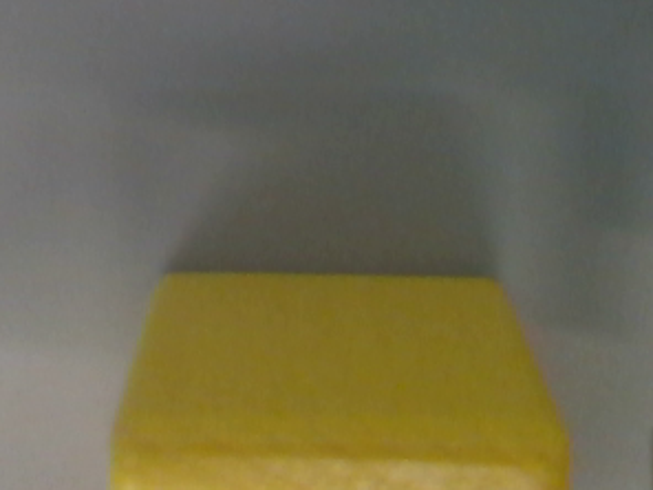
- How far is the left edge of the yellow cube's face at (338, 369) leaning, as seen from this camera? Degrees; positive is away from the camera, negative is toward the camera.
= -1
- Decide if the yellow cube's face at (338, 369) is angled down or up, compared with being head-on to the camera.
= Up
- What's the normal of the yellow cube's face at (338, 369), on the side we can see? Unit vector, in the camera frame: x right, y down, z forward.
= x=0.00, y=-0.94, z=-0.33
